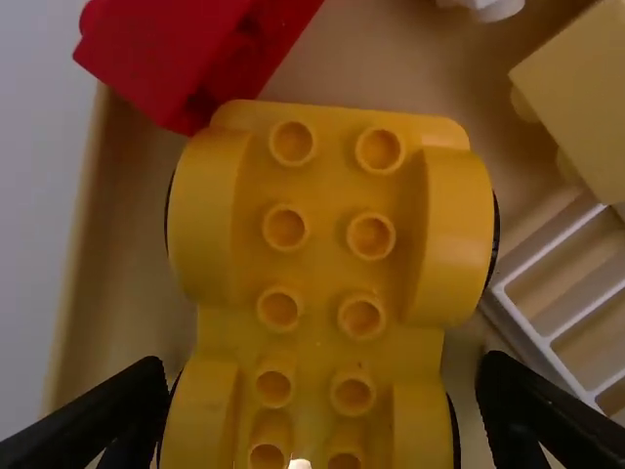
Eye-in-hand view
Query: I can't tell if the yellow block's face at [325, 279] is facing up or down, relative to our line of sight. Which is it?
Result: Down.
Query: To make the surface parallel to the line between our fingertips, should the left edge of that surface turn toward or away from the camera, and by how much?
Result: Turn it toward the camera by 5°.
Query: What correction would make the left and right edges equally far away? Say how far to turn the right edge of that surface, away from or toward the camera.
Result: Turn it away from the camera by 5°.
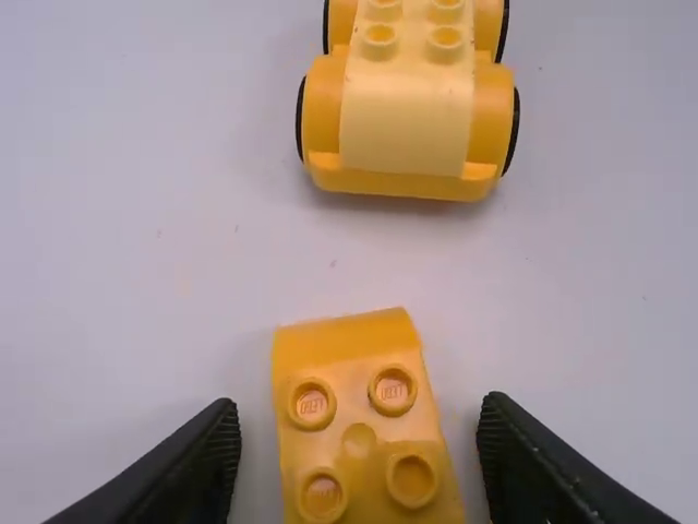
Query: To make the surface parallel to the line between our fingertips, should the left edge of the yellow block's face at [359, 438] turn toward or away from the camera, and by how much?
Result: 0°.
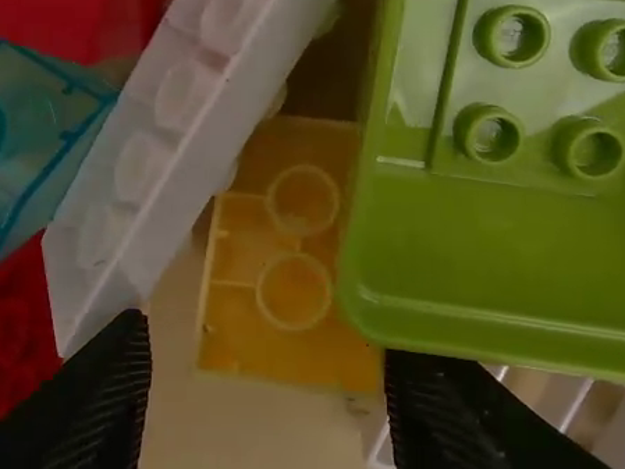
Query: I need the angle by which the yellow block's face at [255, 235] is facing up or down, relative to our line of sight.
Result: Down by 2°.
